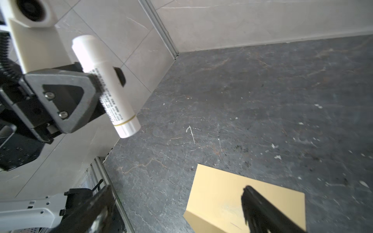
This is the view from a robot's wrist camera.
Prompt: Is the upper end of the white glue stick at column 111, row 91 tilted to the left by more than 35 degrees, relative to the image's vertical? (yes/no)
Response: no

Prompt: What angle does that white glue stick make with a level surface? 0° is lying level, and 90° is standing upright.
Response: 60 degrees

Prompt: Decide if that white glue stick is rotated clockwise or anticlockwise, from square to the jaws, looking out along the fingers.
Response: anticlockwise

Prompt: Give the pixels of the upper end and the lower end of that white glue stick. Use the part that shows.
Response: column 83, row 35 and column 132, row 135

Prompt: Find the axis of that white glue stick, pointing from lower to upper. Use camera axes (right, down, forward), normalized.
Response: x=-0.29, y=-0.88, z=-0.38

